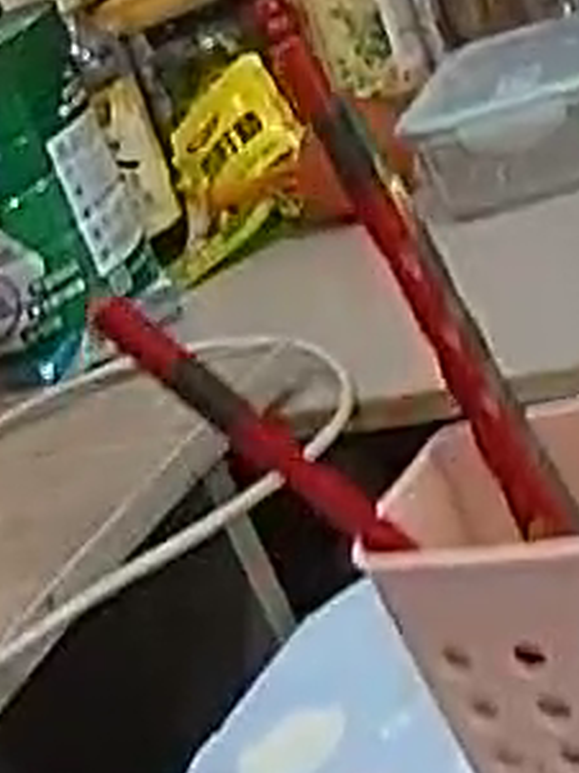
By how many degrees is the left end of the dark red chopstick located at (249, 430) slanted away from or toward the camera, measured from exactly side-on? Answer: toward by 15°
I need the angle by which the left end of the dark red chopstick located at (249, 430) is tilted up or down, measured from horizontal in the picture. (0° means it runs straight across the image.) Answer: up by 40°
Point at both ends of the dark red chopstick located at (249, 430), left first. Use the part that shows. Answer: (98, 301) and (405, 557)
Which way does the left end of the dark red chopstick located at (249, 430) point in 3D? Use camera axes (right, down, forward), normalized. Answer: x=-0.75, y=-0.61, z=-0.26
